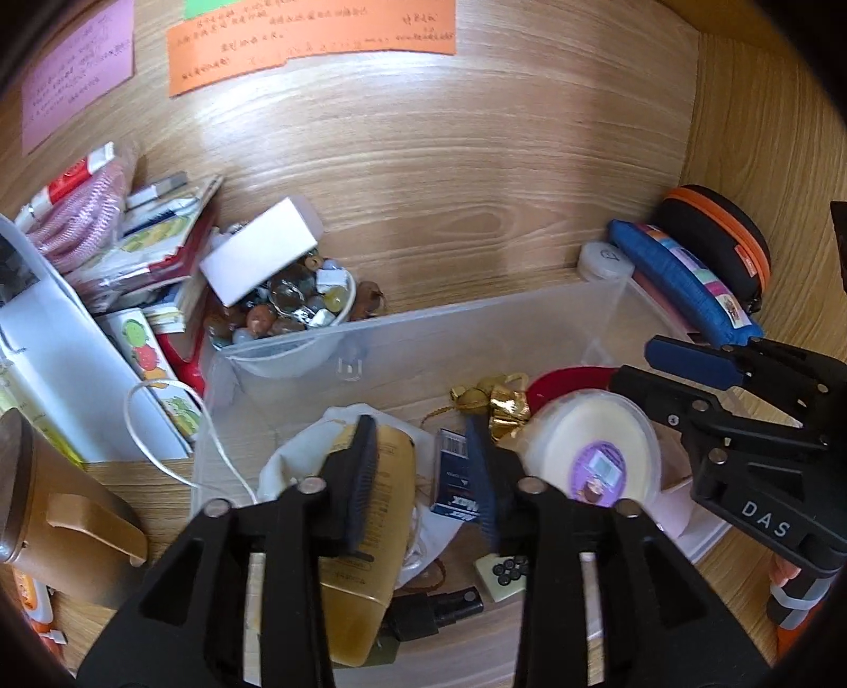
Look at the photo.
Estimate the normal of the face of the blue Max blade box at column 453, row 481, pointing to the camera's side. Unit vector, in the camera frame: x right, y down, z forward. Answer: (0.27, -0.82, -0.50)
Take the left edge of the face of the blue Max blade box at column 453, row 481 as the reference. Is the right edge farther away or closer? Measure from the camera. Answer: farther away
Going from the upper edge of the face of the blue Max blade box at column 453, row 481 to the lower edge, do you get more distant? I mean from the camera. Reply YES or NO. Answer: NO
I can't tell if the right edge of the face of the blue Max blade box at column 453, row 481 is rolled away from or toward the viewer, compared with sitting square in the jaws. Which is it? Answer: away
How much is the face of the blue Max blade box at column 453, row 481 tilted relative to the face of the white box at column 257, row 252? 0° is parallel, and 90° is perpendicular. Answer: 86°
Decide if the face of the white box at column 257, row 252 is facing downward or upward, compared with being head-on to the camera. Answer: down
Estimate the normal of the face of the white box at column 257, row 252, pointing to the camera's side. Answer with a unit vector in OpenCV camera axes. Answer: (0.25, 0.50, -0.83)
